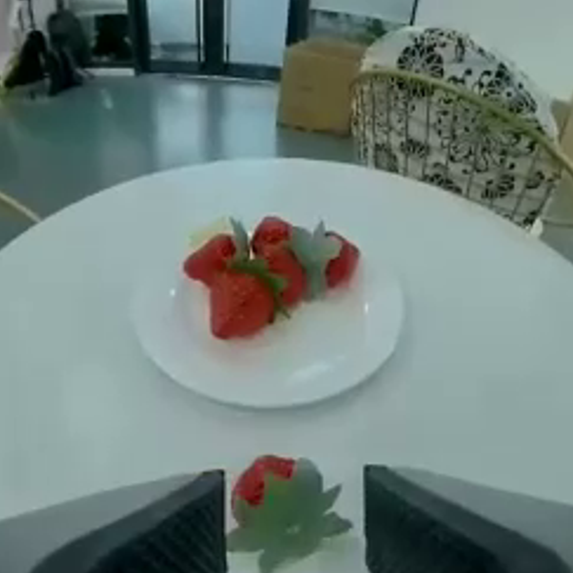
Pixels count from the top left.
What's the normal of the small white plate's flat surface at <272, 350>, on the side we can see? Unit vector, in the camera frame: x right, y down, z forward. (0.06, -0.77, -0.64)
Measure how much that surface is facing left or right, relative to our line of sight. right by 2°
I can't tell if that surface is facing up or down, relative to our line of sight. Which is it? up
